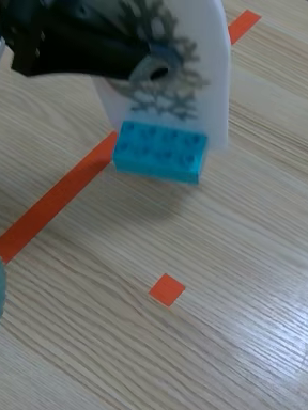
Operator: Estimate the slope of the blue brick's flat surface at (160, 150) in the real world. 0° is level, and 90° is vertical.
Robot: 13°
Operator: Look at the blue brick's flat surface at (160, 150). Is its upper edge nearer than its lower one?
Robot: no
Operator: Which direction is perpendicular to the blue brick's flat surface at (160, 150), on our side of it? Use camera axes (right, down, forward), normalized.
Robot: [-0.13, -0.38, -0.92]
